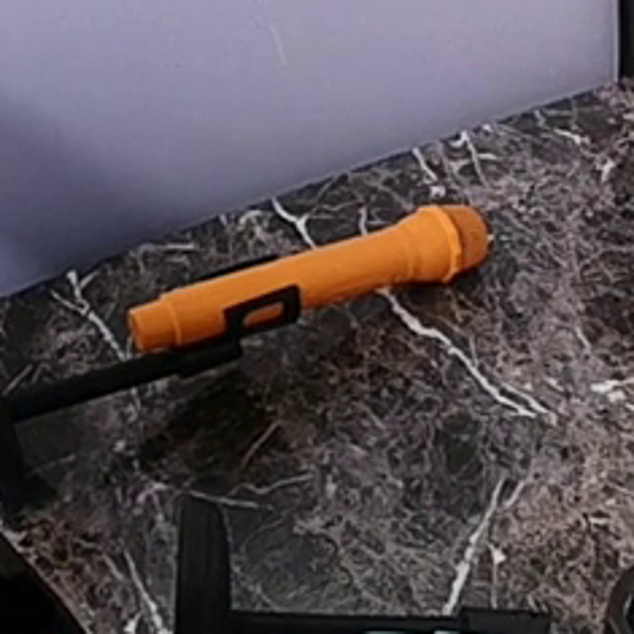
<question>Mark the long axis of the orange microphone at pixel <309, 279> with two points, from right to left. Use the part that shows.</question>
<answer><487, 226> and <131, 333></answer>
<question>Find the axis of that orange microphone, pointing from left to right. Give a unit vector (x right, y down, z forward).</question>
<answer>x=0.88, y=-0.28, z=0.38</answer>
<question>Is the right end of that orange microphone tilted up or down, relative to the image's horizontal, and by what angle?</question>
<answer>up by 17°</answer>
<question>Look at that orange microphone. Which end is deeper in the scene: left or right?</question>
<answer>the right end</answer>
